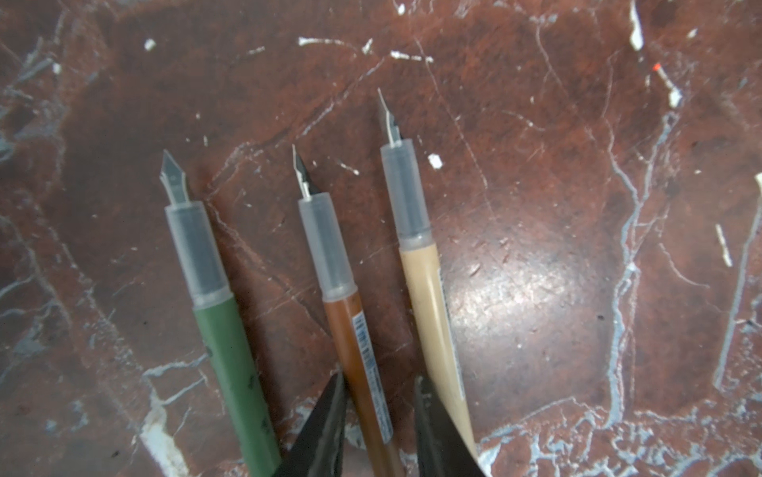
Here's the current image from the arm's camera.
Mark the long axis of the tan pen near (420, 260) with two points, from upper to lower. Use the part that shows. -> (381, 88) and (464, 460)
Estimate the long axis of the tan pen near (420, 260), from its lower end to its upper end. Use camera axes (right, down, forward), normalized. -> x=-0.25, y=-0.96, z=-0.14
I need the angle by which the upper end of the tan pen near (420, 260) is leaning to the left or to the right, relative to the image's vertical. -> Left by 13°.
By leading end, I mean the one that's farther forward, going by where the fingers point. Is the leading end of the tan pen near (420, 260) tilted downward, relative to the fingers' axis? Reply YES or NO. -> NO
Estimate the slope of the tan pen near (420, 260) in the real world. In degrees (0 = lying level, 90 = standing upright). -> 1°.
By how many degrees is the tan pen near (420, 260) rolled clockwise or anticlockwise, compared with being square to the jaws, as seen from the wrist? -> Anticlockwise by 15°.
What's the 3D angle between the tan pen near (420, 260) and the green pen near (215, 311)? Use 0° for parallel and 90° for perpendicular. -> 2°.
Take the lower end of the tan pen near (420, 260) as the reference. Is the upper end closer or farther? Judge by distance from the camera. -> Closer.
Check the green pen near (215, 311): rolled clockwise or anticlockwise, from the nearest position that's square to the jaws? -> Anticlockwise.
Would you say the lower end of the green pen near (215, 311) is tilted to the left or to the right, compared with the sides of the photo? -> Right.
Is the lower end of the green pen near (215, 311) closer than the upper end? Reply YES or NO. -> NO
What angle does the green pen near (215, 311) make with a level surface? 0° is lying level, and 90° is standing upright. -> 1°.
